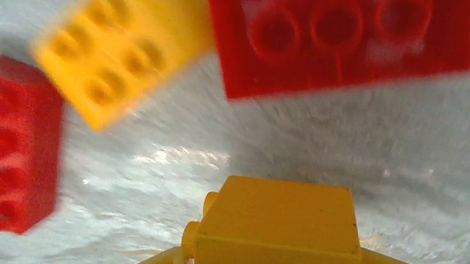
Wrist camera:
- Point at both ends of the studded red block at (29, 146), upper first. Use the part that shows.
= (31, 60) and (28, 232)
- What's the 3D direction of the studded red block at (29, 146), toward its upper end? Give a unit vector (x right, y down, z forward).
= x=0.26, y=-0.89, z=-0.37
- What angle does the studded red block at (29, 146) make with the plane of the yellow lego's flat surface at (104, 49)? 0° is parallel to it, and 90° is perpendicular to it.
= 2 degrees.
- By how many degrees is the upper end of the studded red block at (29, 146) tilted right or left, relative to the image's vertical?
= 1 degree right.
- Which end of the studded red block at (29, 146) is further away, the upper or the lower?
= Lower.
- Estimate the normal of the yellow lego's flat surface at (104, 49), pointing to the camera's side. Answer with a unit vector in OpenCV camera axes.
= x=-0.23, y=0.27, z=-0.93
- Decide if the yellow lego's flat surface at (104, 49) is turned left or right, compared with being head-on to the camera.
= Left.
